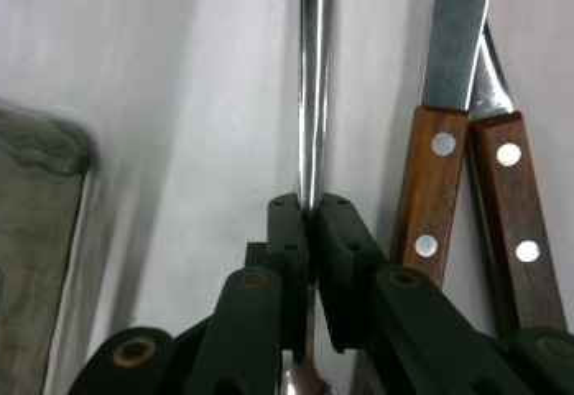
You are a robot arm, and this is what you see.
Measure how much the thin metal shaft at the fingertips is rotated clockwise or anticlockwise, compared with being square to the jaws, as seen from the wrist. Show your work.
Ends: upper (317, 0); lower (309, 224)
Axis, lower to upper (right, down, forward): x=0.03, y=-0.99, z=-0.14
Fingers: x=-0.03, y=-0.30, z=0.95
Result: 1° clockwise.
